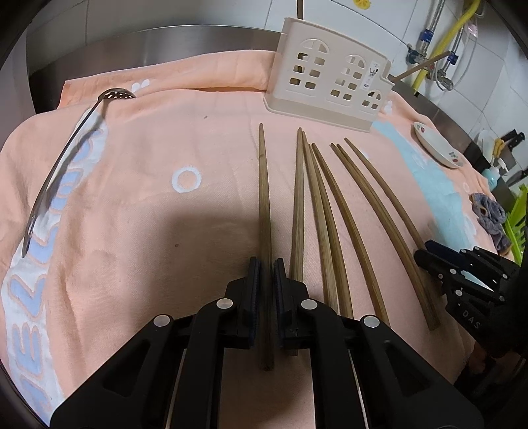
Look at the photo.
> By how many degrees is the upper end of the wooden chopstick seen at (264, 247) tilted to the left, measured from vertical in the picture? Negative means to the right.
1
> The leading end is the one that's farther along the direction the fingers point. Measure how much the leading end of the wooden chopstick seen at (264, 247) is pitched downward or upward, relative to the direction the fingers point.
Up by 39°
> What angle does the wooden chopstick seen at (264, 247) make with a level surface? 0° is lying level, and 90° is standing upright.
1°
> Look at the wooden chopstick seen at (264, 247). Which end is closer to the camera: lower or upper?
Lower
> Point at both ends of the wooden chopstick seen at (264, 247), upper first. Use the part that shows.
(262, 123) and (267, 370)
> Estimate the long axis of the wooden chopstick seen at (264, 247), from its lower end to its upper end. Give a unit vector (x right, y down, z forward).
(-0.02, -0.82, 0.58)
